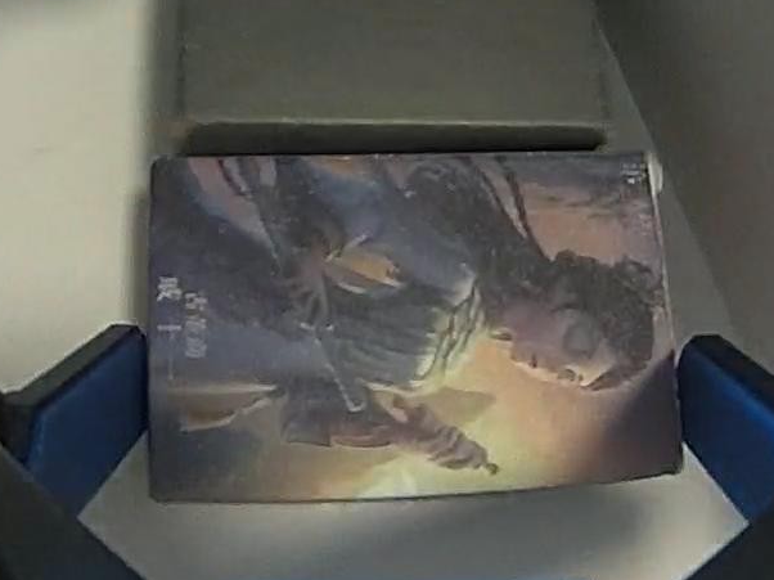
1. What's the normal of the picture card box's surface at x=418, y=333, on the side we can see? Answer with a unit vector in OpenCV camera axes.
x=0.10, y=-0.19, z=-0.98
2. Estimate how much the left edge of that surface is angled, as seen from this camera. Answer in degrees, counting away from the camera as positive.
-8
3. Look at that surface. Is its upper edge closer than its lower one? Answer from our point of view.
No
